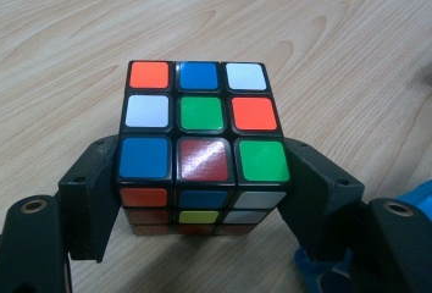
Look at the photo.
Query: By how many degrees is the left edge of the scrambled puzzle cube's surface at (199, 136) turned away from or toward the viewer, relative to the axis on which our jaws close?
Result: 3° toward
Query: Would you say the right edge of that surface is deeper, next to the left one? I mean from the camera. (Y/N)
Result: Y
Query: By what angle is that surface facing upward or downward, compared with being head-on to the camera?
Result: 33° up
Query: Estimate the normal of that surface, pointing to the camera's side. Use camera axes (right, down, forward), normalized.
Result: [0.19, -0.51, -0.84]
